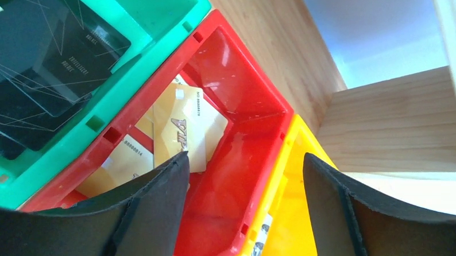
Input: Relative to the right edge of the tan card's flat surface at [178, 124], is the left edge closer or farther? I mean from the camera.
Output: closer
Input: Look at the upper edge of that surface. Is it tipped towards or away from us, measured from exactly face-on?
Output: away from us
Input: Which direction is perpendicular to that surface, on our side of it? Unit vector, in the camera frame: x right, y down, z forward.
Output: [0.63, -0.12, -0.76]
